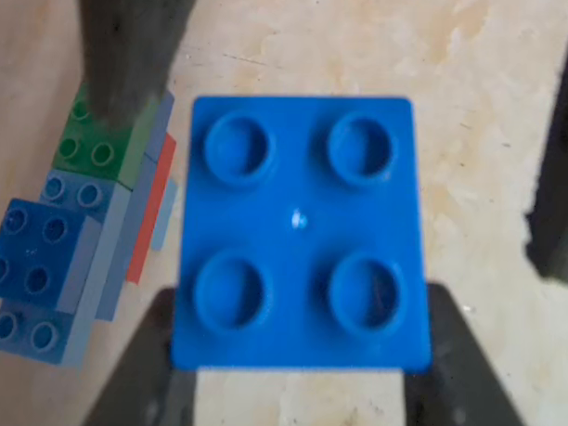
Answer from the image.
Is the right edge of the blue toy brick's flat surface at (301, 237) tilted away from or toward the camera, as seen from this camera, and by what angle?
0°
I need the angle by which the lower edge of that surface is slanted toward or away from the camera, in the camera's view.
Toward the camera by 1°
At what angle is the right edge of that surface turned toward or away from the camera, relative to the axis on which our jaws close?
Toward the camera by 1°
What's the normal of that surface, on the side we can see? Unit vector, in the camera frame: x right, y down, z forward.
[-0.03, -0.04, -1.00]
